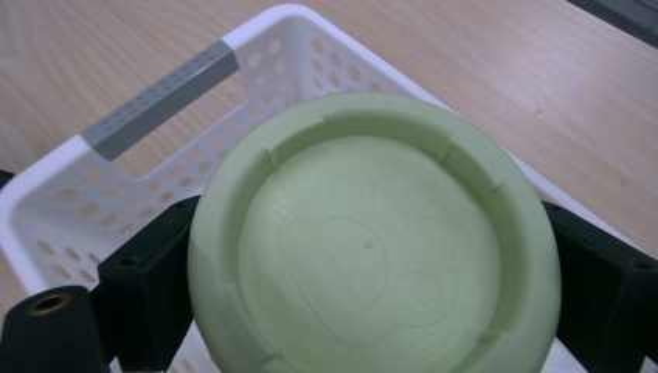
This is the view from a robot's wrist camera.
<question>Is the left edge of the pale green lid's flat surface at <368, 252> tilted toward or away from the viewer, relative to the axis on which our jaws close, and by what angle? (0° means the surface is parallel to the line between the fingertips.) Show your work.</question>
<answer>Normal (right, down, forward): (0.01, -0.40, -0.92)
Line between the fingertips: (1.00, 0.01, 0.01)
Result: 0 deg</answer>
